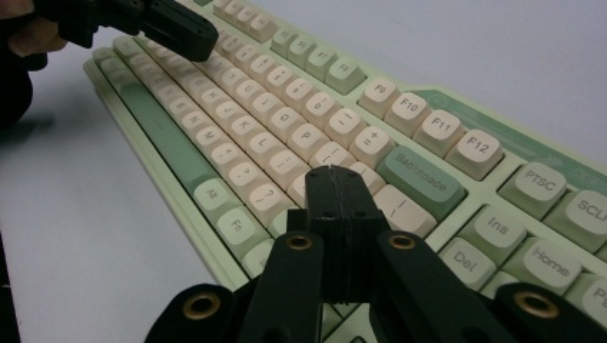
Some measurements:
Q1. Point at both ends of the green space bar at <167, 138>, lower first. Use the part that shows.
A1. <204, 185> and <127, 85>

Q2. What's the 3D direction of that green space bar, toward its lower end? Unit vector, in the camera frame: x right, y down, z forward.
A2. x=0.63, y=0.57, z=-0.53

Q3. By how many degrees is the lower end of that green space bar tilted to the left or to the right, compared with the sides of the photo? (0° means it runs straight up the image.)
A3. 37° right.

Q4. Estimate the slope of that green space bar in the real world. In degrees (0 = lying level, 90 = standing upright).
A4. 0°.

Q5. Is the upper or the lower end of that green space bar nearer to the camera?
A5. Lower.

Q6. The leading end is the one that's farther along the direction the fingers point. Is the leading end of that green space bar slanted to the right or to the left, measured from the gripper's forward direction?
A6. Left.

